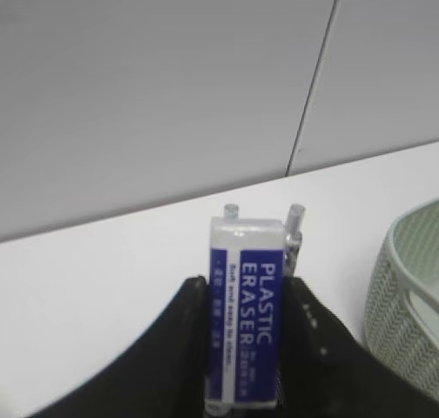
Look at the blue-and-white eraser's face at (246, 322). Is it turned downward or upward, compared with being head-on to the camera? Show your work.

Normal (right, down, forward): x=0.00, y=0.12, z=-0.99
Result: Downward.

